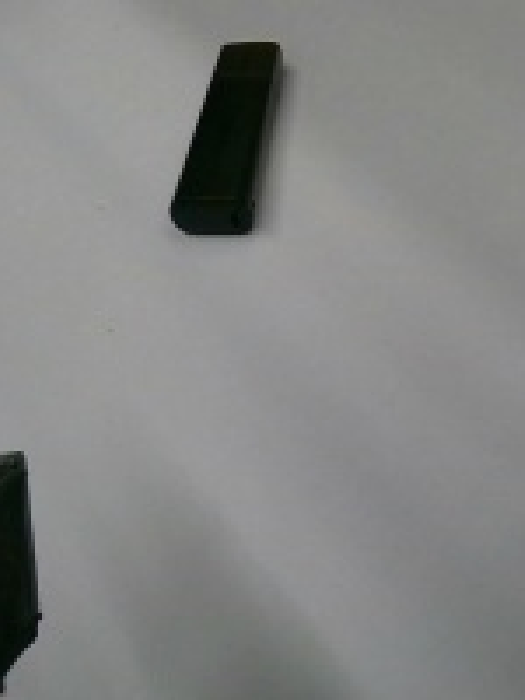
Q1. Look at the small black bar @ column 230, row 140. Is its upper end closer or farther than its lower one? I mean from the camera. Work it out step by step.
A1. Ends: upper column 255, row 36; lower column 206, row 237
Axis, lower to upper (right, down, forward): [0.14, -0.81, 0.57]
Result: Farther

